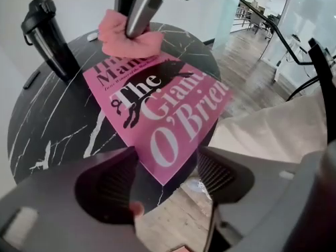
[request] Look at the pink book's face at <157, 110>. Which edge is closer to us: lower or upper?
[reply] Lower.
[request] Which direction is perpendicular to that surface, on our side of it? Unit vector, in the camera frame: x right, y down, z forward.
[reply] (0.00, -0.33, -0.94)
